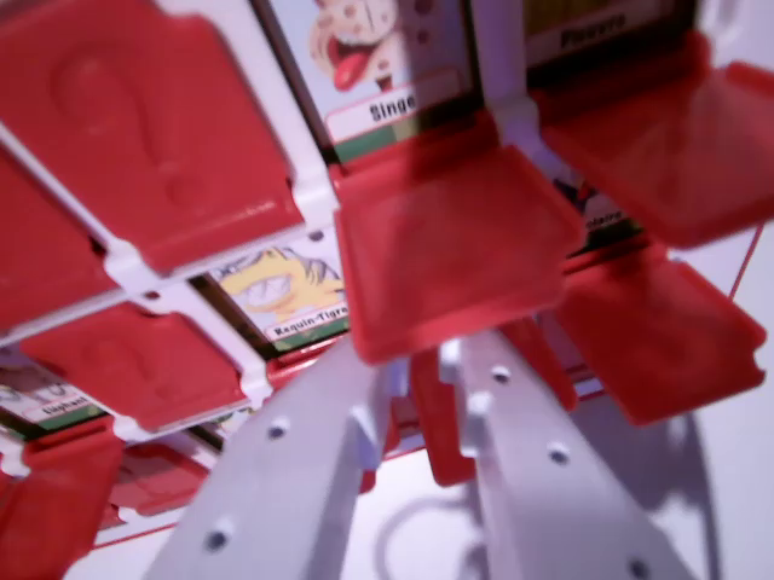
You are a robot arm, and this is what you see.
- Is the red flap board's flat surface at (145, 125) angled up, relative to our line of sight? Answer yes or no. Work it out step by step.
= Normal (right, down, forward): x=0.21, y=0.68, z=-0.70
Result: No
